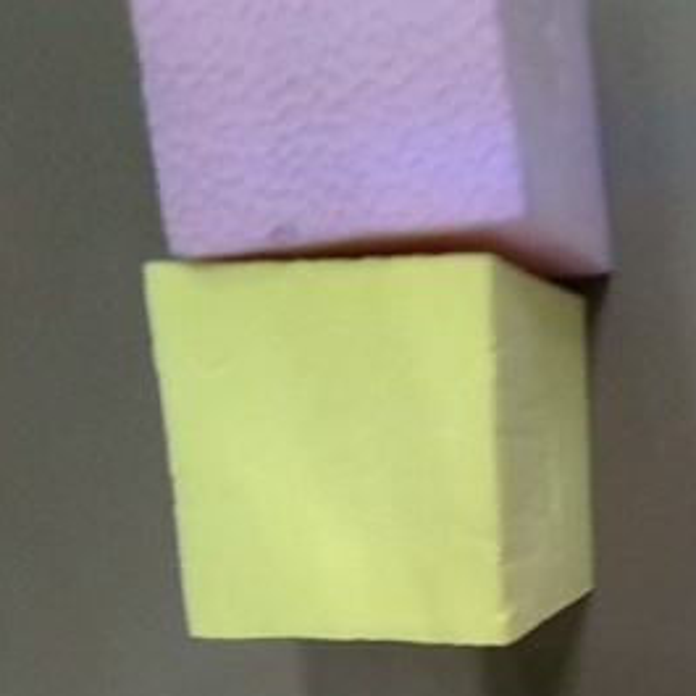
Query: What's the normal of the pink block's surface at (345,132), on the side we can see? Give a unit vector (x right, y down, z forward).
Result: x=-0.47, y=-0.02, z=-0.88
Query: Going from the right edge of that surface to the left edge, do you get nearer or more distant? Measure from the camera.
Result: More distant.
